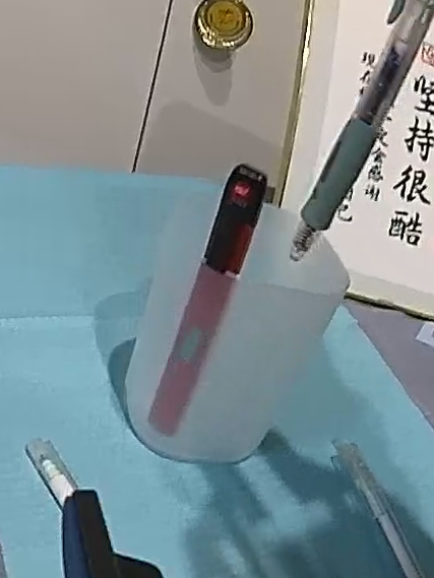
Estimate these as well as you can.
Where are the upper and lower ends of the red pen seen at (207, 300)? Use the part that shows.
(252, 167) and (158, 432)
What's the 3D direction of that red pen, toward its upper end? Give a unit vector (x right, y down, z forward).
[0.29, -0.79, -0.54]
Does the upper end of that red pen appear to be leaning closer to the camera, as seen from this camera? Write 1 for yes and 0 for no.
1
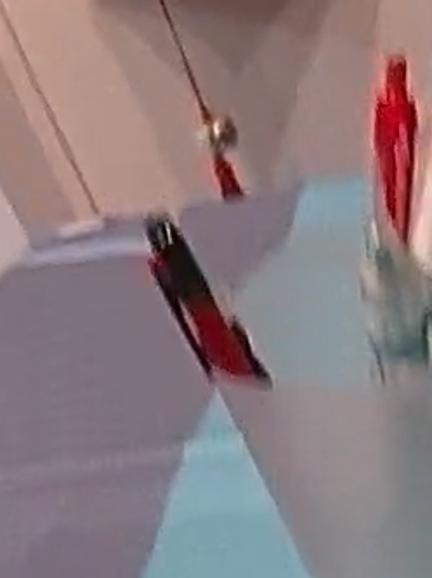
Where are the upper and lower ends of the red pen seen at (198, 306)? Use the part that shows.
(146, 220) and (250, 393)
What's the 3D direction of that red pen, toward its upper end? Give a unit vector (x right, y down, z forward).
[-0.47, -0.79, -0.40]
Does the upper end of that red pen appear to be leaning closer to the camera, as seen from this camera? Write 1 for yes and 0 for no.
1
